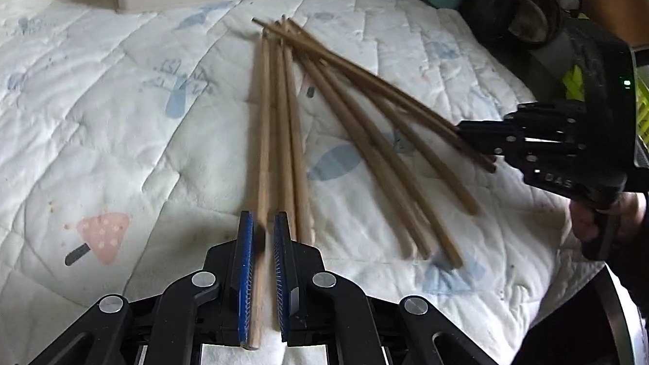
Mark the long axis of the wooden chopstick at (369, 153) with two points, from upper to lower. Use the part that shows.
(301, 54) and (428, 257)

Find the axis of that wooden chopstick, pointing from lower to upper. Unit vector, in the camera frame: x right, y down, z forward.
(-0.42, -0.82, 0.39)

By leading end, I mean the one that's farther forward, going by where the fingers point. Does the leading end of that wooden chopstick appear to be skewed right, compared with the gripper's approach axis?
nope

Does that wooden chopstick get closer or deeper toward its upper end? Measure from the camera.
deeper

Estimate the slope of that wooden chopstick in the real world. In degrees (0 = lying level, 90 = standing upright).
0°

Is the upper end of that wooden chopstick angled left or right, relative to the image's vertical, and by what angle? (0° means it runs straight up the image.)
32° left

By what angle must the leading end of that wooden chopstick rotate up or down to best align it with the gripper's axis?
turn it 38° down

